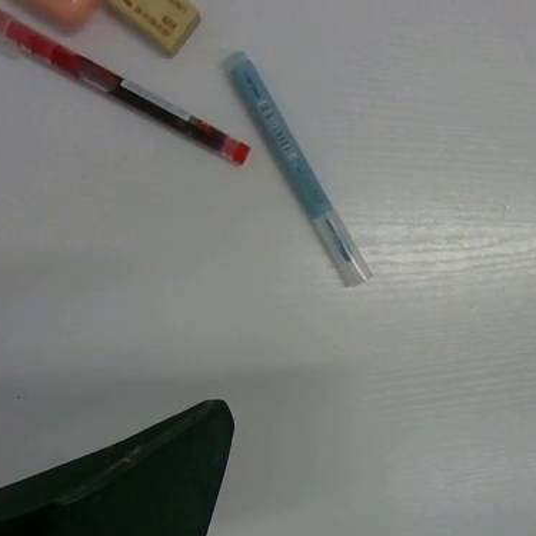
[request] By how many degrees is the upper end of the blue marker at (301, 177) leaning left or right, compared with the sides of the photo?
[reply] left by 30 deg
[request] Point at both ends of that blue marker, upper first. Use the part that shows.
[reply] (231, 55) and (362, 282)
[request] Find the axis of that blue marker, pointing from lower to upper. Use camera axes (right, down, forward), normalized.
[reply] (-0.52, -0.85, -0.05)
